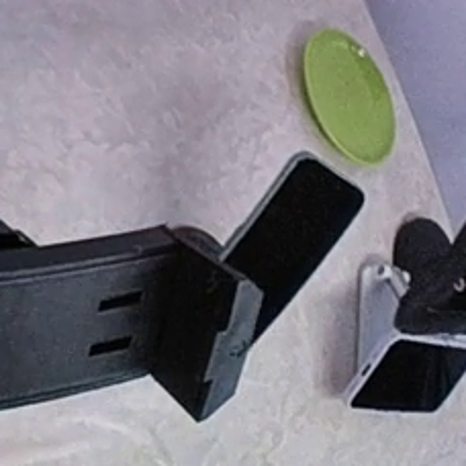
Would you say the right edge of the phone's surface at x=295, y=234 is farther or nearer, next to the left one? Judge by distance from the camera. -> Farther.
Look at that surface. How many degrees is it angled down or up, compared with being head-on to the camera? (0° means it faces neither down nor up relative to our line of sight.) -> 28 deg down.
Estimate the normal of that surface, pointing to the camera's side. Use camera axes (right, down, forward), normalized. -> [0.31, 0.43, -0.85]
